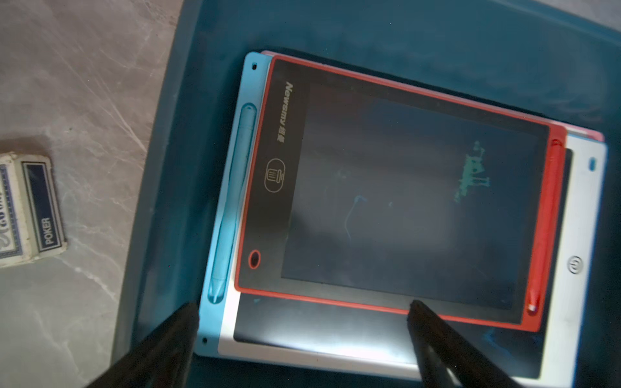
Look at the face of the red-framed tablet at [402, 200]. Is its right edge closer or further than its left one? further
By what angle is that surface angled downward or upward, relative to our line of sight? down by 3 degrees
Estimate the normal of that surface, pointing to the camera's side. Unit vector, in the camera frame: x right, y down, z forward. [0.13, 0.01, -0.99]
